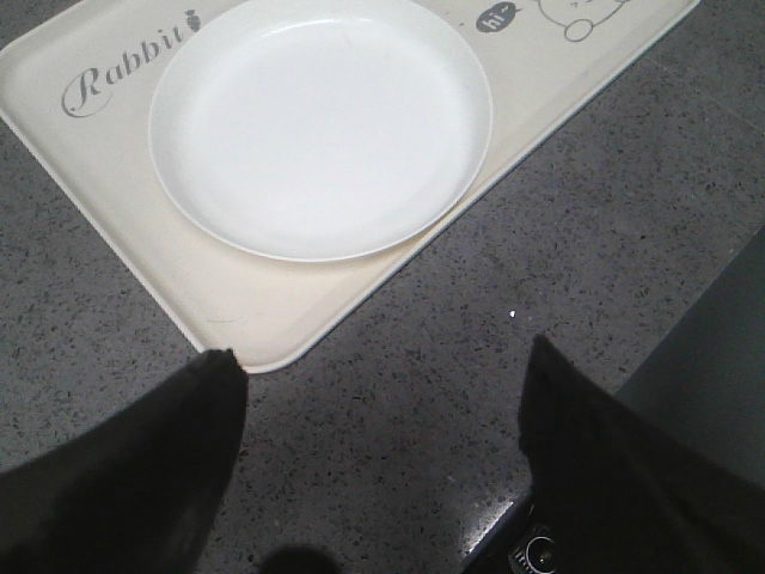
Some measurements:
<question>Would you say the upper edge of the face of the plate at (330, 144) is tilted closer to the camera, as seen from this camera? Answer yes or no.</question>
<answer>No.</answer>
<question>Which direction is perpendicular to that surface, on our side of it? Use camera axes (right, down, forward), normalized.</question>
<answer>[-0.03, -0.37, -0.93]</answer>
